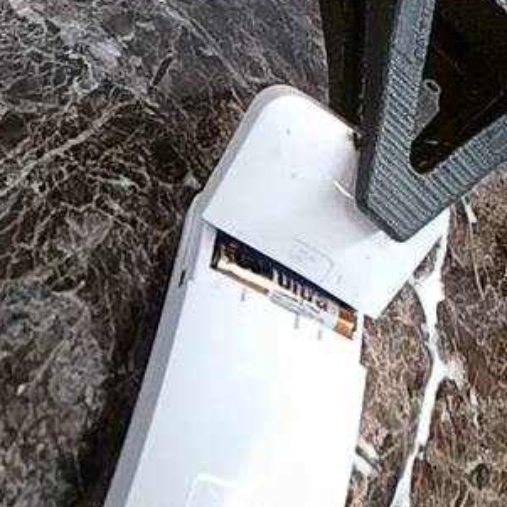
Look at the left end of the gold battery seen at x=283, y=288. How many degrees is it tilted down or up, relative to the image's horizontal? 29° up
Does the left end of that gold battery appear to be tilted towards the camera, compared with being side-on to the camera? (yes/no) yes
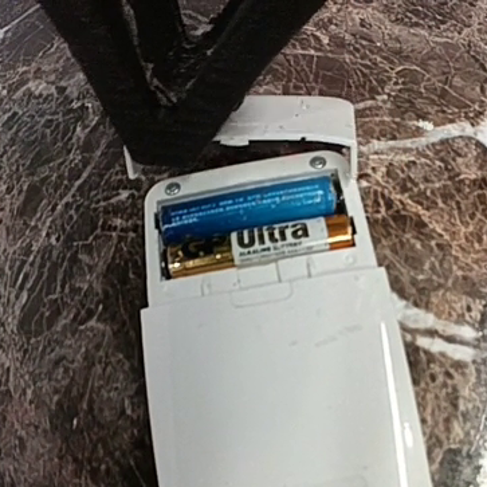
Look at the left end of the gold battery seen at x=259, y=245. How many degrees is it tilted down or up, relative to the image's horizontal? 10° down
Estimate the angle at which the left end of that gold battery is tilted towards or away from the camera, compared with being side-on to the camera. 4° away
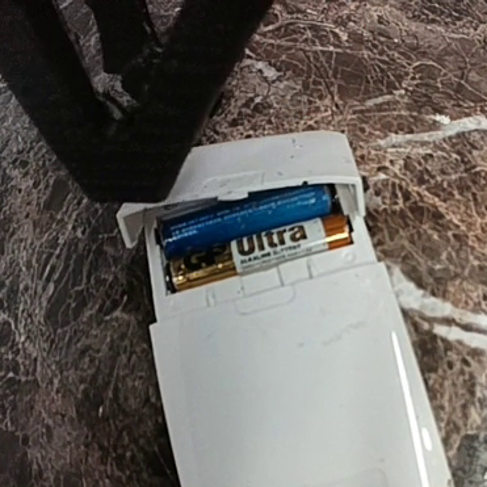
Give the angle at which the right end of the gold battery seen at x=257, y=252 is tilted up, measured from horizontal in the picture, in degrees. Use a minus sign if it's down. 16
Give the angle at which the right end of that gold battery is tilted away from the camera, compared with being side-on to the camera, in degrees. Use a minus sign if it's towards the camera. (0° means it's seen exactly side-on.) -4
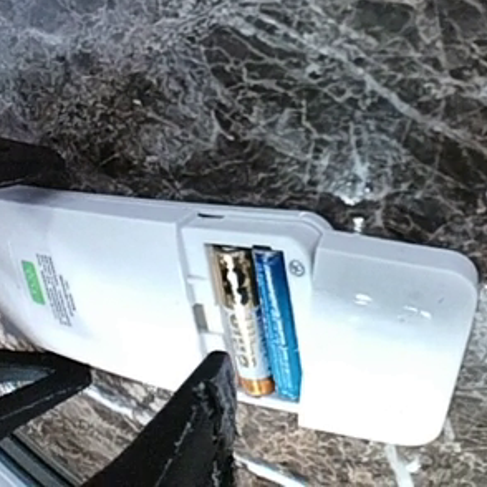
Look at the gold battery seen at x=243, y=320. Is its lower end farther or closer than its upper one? farther
